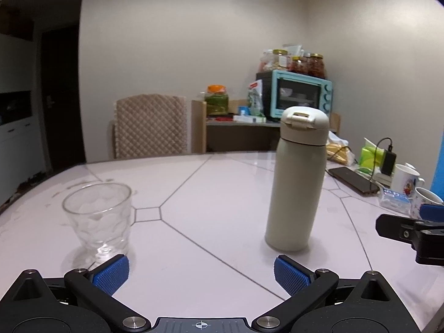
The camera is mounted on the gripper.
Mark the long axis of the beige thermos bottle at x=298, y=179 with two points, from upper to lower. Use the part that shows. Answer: x=306, y=107 and x=283, y=251
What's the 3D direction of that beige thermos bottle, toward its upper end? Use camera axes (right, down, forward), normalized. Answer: x=0.03, y=-0.95, z=-0.30
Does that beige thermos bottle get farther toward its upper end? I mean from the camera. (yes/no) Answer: No
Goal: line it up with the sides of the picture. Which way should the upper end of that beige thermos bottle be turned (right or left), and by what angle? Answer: Turn it left by 9°
